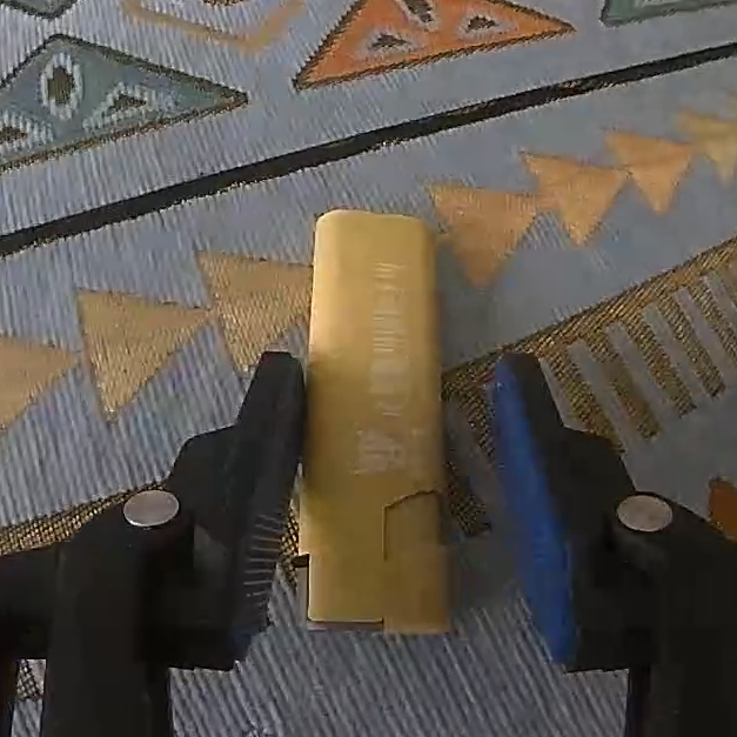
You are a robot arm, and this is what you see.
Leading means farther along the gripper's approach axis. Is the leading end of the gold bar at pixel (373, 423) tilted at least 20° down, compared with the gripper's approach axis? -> no
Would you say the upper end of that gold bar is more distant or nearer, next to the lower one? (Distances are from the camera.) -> more distant
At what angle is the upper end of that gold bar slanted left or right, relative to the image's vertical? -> 0°
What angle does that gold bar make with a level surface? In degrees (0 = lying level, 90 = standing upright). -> 3°
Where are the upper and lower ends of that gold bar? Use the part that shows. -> (372, 209) and (374, 635)
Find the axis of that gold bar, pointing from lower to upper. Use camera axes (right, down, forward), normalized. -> (0.00, -0.94, 0.33)
